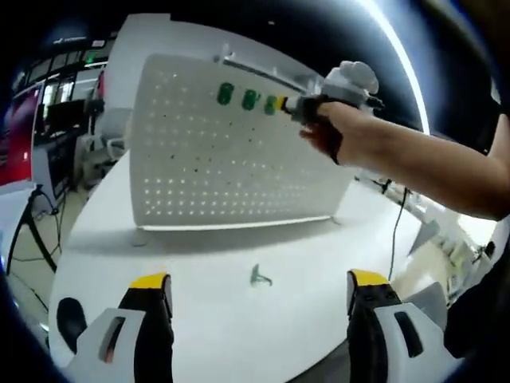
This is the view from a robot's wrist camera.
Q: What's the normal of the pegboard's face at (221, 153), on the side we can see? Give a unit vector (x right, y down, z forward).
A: [0.42, 0.46, -0.78]
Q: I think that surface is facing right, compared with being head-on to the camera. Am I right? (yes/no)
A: yes
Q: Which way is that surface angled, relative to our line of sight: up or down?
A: down
